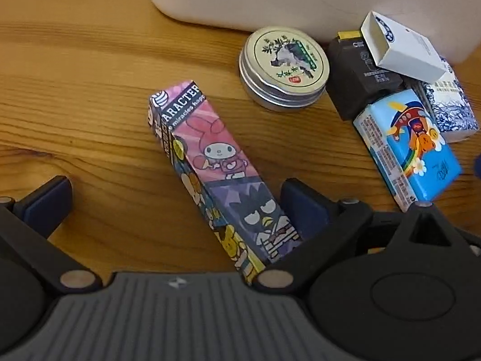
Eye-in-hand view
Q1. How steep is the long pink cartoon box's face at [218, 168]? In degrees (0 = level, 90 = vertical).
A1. 2 degrees

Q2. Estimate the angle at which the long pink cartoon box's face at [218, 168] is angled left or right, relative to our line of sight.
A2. 7 degrees right

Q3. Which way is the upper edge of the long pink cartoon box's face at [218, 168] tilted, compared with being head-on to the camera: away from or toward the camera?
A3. away from the camera

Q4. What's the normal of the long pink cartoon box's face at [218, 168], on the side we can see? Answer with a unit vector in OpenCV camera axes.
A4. [0.17, -0.38, -0.91]

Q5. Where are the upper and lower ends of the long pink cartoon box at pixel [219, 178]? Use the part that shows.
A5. [163, 88] and [275, 267]

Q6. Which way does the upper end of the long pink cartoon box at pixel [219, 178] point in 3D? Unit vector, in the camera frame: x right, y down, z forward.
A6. [-0.53, -0.82, 0.23]

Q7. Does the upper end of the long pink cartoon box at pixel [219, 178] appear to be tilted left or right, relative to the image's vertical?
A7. left

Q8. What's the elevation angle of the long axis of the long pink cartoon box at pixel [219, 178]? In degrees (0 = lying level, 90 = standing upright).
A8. 1 degree

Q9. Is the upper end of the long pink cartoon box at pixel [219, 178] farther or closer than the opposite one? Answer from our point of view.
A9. farther

